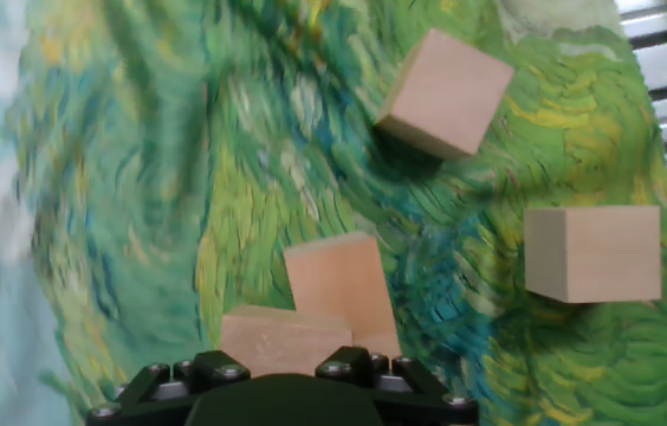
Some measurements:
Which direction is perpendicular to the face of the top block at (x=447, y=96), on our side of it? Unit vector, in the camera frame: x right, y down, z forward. (0.13, 0.02, -0.99)
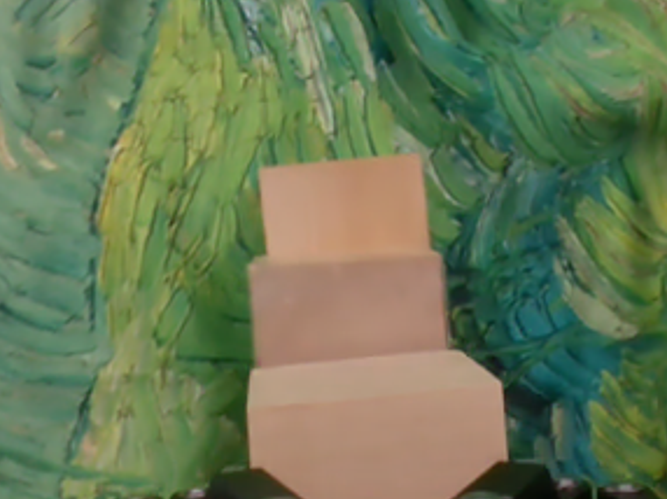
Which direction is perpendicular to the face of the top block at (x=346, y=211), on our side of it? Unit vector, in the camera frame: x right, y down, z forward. (0.01, -0.13, -0.99)
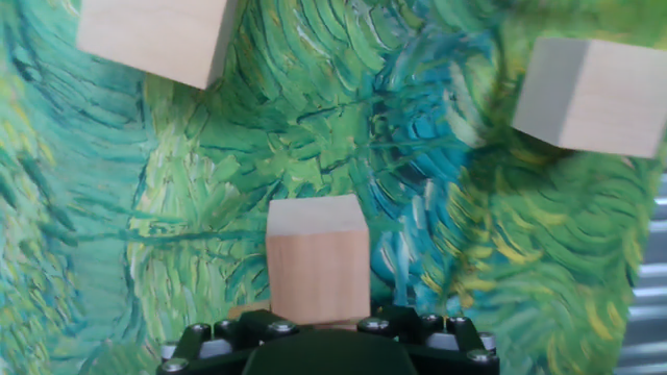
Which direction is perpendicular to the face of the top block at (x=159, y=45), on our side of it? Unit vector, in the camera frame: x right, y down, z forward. (0.09, 0.35, -0.93)
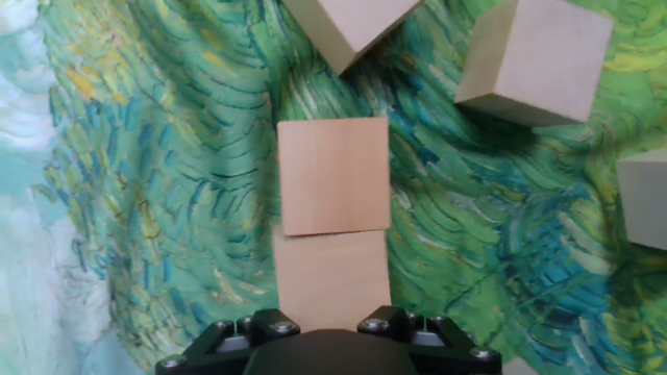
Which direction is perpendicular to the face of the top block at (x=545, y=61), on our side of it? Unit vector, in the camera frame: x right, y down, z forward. (0.12, 0.08, -0.99)
